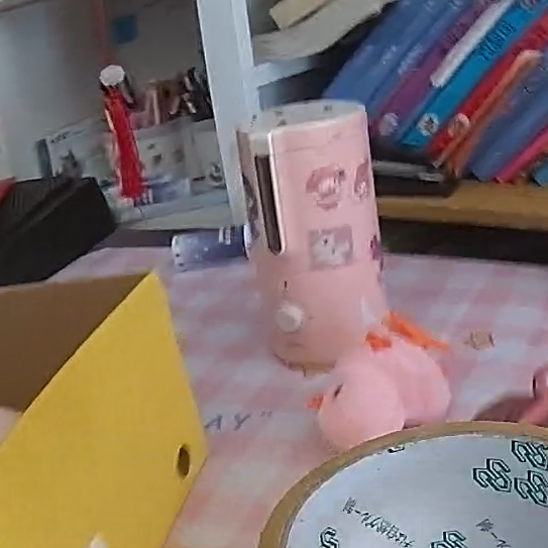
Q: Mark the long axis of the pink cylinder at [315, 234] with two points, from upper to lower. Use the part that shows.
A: [302, 102] and [331, 366]
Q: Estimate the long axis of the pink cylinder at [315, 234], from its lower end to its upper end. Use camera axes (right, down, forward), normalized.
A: [-0.15, -0.92, -0.37]
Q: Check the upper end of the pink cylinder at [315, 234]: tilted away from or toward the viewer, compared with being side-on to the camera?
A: toward
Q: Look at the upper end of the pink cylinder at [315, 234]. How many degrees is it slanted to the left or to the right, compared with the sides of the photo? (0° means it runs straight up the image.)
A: 6° left
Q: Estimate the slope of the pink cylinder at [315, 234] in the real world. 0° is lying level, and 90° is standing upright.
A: 88°
